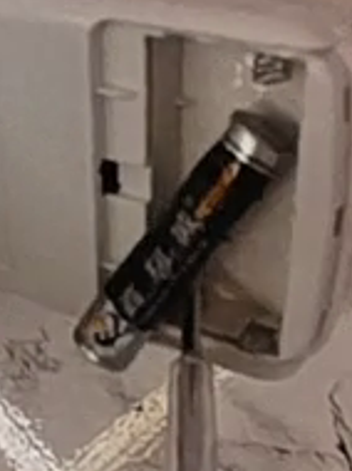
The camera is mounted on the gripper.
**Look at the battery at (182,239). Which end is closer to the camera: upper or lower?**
the upper end

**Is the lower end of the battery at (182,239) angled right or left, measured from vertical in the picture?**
left

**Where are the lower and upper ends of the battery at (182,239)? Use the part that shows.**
(87,356) and (276,122)

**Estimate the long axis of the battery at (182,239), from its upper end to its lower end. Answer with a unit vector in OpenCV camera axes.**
(-0.56, 0.69, 0.47)

